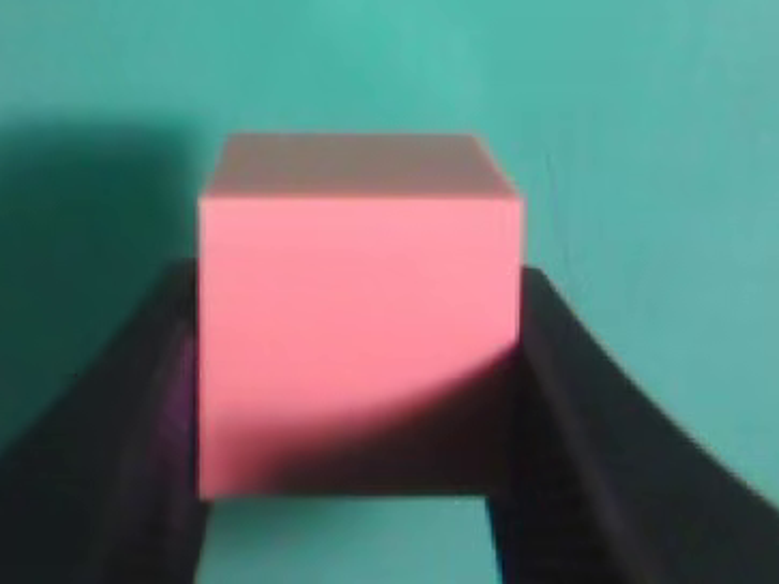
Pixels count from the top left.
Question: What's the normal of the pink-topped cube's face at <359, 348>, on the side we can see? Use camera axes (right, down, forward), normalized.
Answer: [0.04, 0.33, -0.94]

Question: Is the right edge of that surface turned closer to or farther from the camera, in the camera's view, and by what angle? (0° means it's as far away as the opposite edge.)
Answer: Farther from the camera by 1 degree

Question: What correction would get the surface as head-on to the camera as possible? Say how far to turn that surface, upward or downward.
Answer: Turn it upward by 22 degrees

